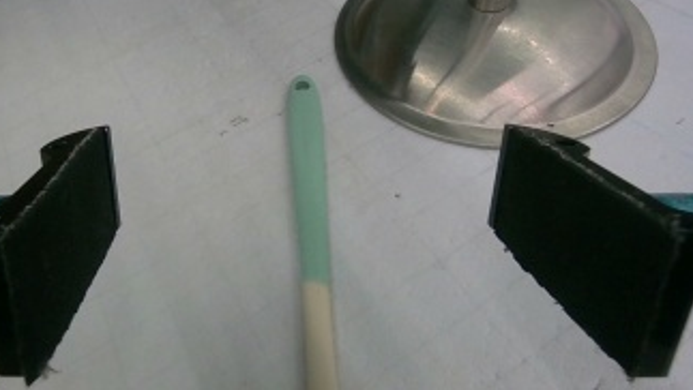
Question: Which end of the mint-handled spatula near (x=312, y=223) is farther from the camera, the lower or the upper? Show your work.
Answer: Ends: lower (x=324, y=389); upper (x=300, y=75)
Axis, upper to lower (right, down, forward): [0.10, 0.86, -0.50]
Result: the upper end

